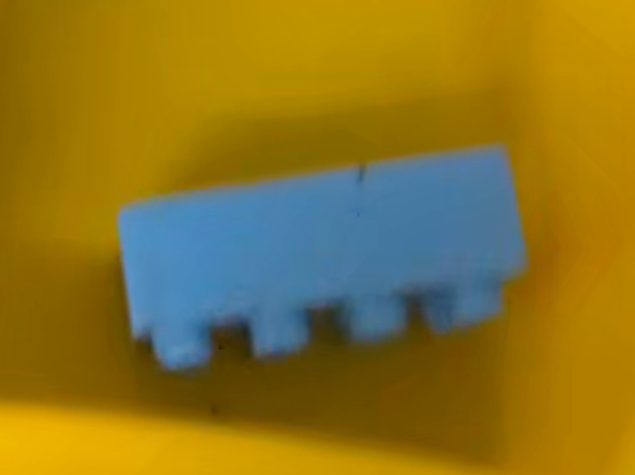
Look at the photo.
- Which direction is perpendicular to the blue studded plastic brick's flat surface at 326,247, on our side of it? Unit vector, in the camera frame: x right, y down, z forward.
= x=0.12, y=-0.16, z=-0.98
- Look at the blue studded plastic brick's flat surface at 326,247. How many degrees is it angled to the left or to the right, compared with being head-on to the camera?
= right by 8°
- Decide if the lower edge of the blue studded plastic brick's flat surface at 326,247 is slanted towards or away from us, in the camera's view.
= towards
